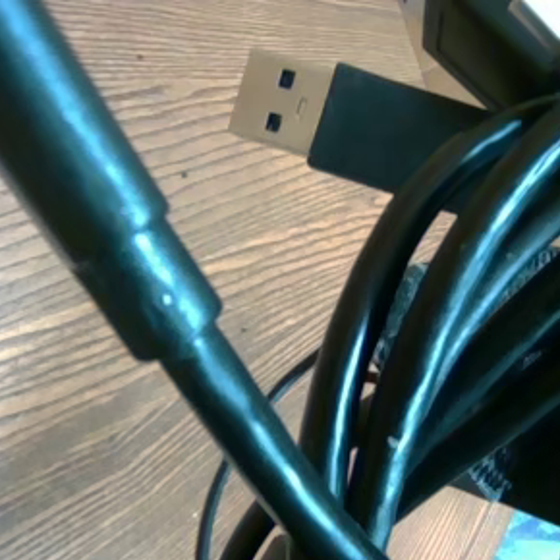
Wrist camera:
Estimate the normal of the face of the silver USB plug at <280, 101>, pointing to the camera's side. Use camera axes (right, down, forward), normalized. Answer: (-0.27, 0.11, -0.96)
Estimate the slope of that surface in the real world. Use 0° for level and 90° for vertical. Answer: 69 deg
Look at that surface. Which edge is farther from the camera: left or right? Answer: left
